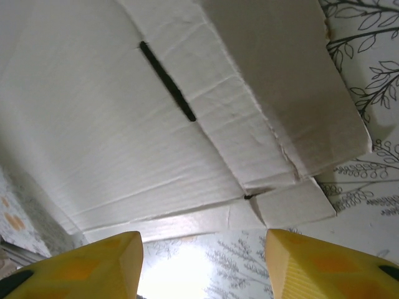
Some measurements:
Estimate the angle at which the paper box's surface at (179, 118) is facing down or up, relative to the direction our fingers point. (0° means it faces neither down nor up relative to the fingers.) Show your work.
Normal (right, down, forward): (-0.50, 0.43, -0.75)
Fingers: (0.00, -0.42, 0.91)
Result: 4 deg down.
